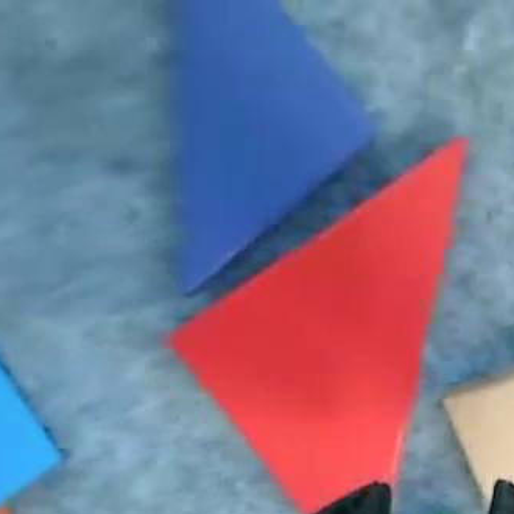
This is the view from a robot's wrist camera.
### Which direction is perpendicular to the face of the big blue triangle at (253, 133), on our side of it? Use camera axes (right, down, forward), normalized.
[-0.25, 0.13, -0.96]

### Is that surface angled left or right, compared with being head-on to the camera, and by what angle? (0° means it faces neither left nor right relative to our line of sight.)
14 degrees left

